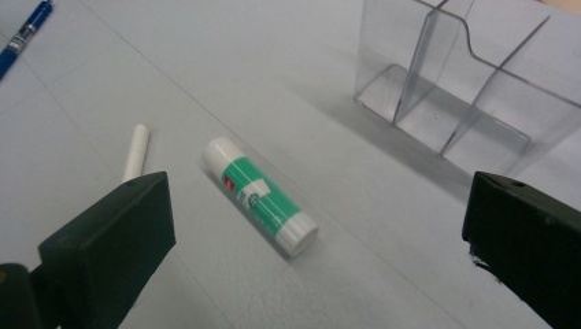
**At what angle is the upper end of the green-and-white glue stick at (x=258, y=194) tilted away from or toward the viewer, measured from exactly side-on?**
away from the viewer by 26°

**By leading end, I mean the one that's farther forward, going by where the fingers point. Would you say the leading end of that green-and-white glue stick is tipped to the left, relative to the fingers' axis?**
yes

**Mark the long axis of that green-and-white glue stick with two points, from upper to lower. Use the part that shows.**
(x=211, y=141) and (x=305, y=246)

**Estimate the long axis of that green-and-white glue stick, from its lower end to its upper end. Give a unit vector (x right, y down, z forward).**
(-0.65, -0.64, 0.41)

